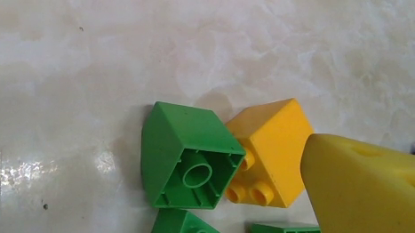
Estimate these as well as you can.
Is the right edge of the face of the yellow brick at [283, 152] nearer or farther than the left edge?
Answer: Farther.
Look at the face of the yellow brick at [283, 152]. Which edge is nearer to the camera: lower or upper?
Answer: The lower edge.
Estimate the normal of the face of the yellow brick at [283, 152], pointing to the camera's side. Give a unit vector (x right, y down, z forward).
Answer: [0.62, -0.16, -0.77]
